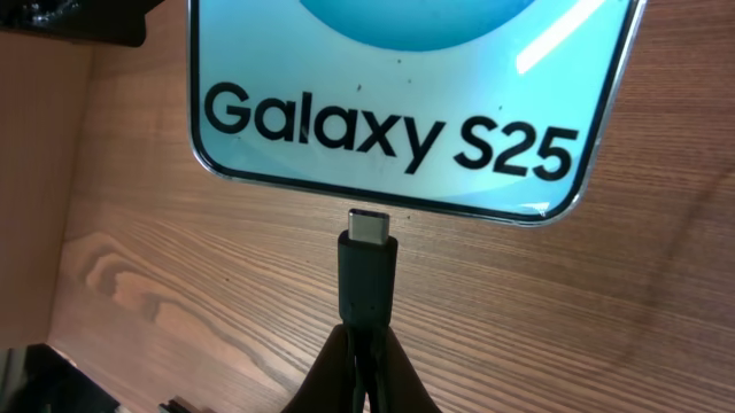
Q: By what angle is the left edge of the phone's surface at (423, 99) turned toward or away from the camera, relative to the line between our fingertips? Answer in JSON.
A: {"direction": "away", "degrees": 8}
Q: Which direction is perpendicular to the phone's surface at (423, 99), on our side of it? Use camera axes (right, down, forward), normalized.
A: x=-0.13, y=0.24, z=-0.96
